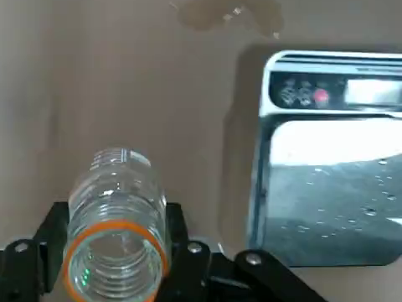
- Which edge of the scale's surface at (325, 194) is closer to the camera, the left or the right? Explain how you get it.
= Normal (right, down, forward): x=0.20, y=0.26, z=-0.94
Result: The left edge
